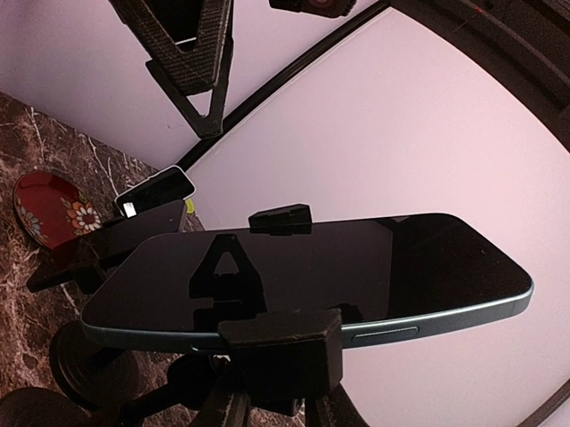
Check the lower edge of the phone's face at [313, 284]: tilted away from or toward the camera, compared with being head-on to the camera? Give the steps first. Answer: Normal (right, down, forward): [-0.09, -0.93, -0.35]
Result: toward
